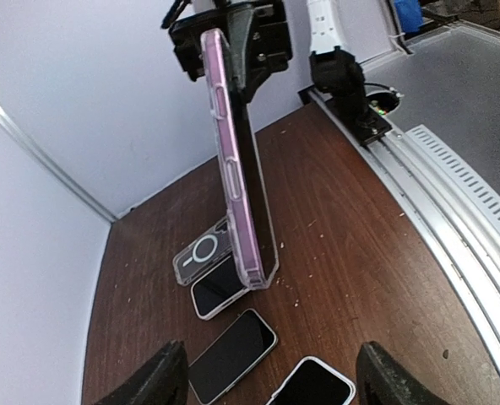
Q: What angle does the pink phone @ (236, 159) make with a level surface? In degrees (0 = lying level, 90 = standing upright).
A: 43 degrees
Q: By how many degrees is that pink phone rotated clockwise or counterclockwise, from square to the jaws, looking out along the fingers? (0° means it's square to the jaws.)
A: 13 degrees counterclockwise
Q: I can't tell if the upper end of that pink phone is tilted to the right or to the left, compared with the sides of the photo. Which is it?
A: to the left
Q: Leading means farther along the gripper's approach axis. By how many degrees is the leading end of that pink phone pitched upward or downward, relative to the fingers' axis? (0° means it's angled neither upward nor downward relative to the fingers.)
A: 67 degrees upward
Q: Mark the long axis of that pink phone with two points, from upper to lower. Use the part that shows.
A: (213, 29) and (263, 288)
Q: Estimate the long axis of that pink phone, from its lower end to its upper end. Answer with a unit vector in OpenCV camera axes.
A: (-0.20, -0.98, 0.02)
